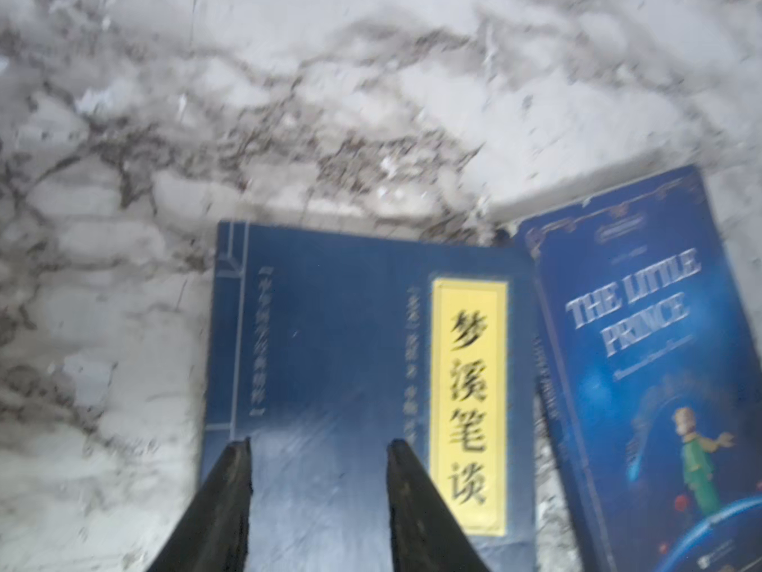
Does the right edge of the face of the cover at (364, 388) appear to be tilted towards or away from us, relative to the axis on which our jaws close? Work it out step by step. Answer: Normal (right, down, forward): (0.36, -0.04, -0.93)
Line between the fingertips: (0.98, -0.01, 0.18)
Result: away
